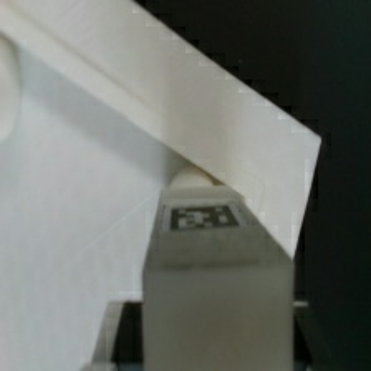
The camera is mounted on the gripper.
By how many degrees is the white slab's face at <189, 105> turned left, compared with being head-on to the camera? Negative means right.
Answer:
-3
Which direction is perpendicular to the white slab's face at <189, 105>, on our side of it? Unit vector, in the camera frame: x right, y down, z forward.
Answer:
[0.03, 0.17, -0.99]
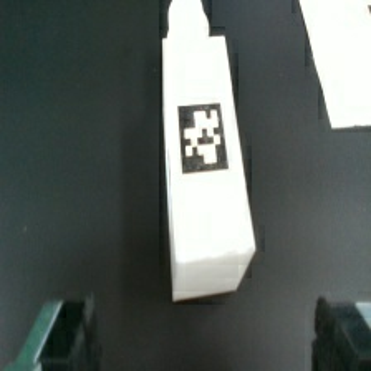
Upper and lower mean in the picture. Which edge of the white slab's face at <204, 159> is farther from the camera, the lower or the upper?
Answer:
the upper edge
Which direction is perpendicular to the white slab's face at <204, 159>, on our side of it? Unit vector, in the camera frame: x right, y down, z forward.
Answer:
[0.05, -0.48, -0.87]
